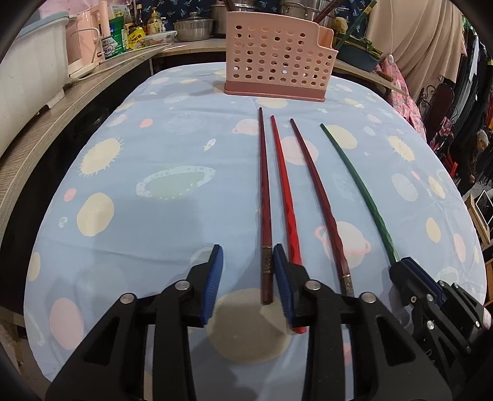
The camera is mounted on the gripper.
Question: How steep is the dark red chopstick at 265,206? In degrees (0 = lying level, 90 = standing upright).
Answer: 0°.

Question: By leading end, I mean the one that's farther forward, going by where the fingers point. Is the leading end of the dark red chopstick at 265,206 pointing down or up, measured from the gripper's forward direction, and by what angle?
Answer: 39° up.

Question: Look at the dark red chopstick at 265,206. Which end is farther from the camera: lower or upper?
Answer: Upper.

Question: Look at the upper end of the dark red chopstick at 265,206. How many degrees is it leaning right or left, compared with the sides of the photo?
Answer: 2° left.

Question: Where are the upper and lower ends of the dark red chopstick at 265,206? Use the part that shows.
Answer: 260,107 and 267,304

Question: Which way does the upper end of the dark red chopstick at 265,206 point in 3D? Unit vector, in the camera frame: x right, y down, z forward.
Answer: (0.03, -0.81, 0.58)

